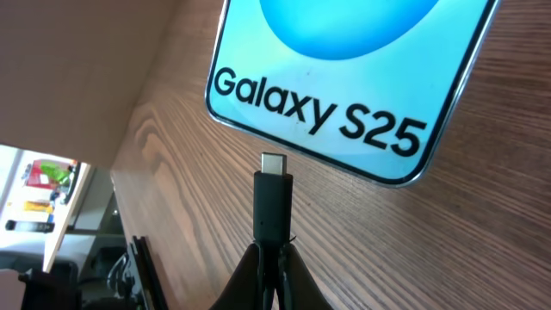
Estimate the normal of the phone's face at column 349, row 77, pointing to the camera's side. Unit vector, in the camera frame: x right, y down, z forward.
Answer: x=-0.47, y=0.06, z=-0.88
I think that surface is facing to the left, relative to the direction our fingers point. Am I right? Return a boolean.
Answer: True
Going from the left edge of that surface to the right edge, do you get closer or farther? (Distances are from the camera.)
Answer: Closer.
